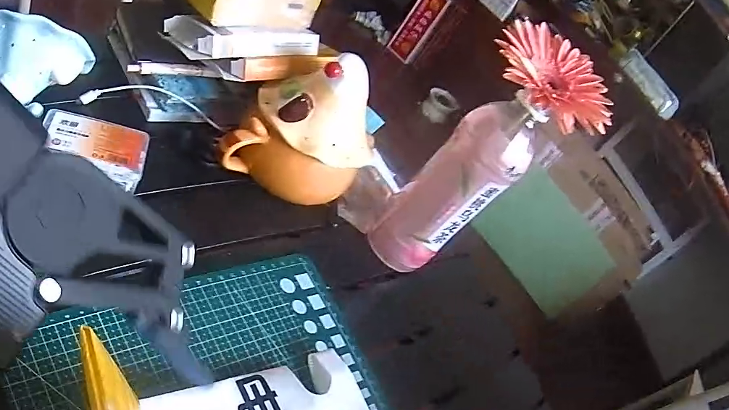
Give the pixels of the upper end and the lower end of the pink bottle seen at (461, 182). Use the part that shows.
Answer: (533, 103) and (384, 262)
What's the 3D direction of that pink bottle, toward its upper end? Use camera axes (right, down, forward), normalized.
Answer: [0.56, -0.66, -0.50]
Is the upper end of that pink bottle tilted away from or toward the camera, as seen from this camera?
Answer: Toward
